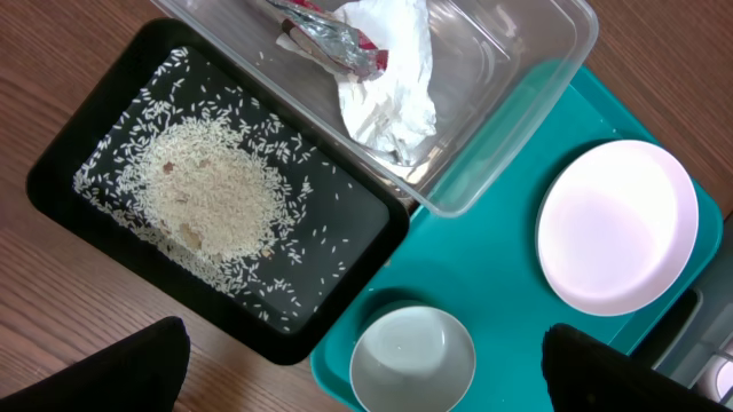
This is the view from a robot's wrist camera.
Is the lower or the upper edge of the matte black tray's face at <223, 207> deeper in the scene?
Lower.

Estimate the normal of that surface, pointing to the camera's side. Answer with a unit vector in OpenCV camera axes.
(0.13, 0.15, -0.98)

